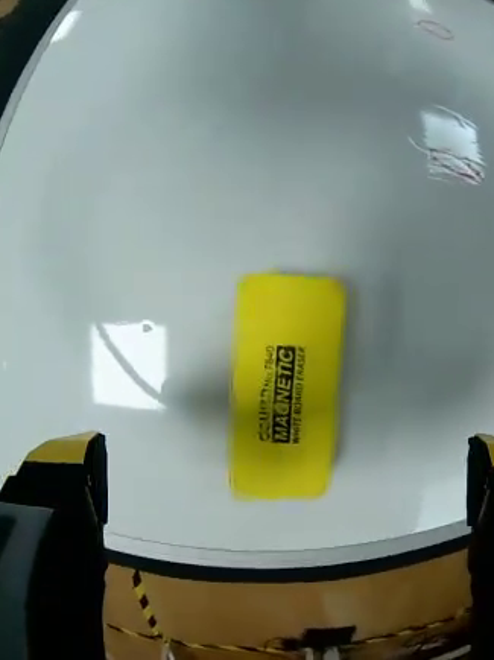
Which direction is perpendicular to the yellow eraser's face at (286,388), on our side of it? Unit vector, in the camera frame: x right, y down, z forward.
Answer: (-0.05, 0.02, -1.00)
